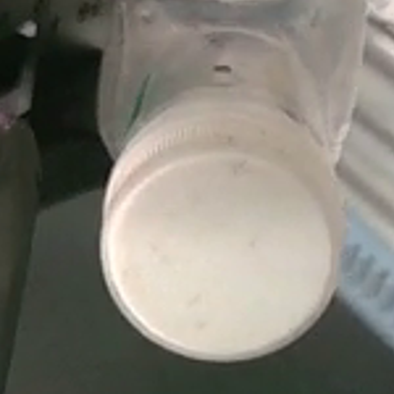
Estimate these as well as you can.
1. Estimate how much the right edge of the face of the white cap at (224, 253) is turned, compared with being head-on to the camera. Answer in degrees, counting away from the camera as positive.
-5
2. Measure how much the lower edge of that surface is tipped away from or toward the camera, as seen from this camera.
Away by 22 degrees.
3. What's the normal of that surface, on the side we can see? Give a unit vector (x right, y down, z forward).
(-0.10, 0.33, -0.94)
